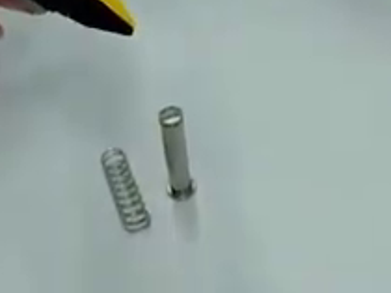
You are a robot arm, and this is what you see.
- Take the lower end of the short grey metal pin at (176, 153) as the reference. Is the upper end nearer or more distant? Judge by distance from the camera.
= Nearer.
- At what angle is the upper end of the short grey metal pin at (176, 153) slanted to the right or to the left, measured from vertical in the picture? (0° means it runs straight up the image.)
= Left by 8 deg.
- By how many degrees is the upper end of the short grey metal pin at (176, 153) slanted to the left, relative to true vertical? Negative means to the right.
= 0
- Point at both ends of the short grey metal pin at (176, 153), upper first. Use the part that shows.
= (169, 106) and (183, 199)
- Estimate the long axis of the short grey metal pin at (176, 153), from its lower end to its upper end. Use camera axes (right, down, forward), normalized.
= x=-0.06, y=-0.68, z=-0.73
